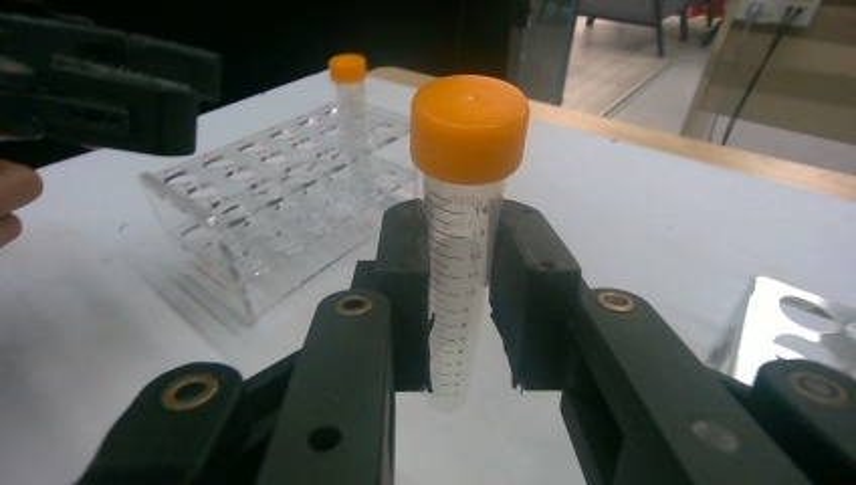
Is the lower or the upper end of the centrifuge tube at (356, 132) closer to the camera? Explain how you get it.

Ends: lower (365, 203); upper (346, 55)
Axis, upper to lower (right, down, forward): x=0.03, y=0.80, z=0.59
Result: Upper.

